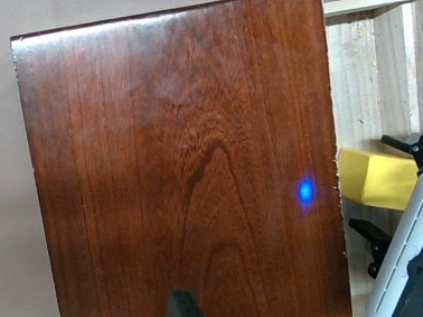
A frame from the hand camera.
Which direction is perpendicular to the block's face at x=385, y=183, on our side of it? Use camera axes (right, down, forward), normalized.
x=0.16, y=0.12, z=-0.98

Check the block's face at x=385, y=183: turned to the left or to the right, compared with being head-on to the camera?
Right

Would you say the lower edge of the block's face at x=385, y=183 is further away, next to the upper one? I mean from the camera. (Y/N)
Y

